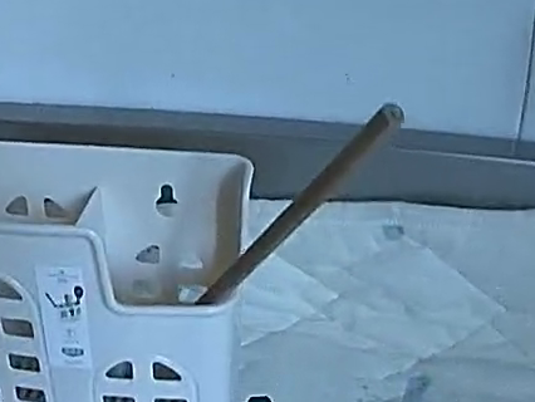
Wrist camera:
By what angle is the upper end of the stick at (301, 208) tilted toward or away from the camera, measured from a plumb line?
19 degrees toward the camera
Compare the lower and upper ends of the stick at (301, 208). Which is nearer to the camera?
The upper end
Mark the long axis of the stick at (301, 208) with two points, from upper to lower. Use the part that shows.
(398, 106) and (203, 307)
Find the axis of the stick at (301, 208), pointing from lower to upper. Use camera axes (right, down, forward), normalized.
x=0.50, y=-0.55, z=-0.67
